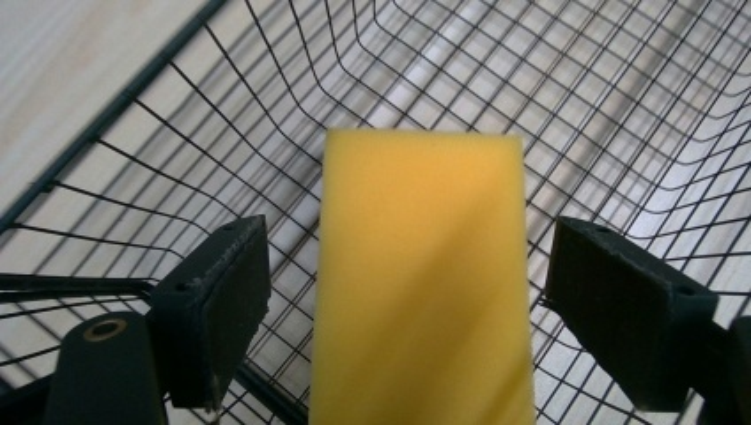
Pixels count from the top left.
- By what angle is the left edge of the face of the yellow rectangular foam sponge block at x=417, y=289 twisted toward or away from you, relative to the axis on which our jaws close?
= 0°
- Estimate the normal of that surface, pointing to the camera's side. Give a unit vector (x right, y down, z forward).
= x=0.00, y=-0.19, z=-0.98
